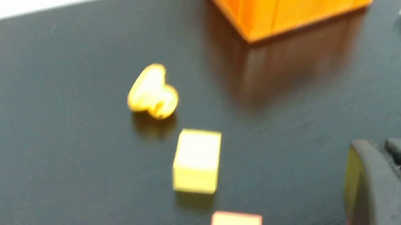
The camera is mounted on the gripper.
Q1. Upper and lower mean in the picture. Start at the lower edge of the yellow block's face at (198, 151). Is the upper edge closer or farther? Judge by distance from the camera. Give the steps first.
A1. Normal (right, down, forward): [0.02, -0.64, -0.77]
Result: farther

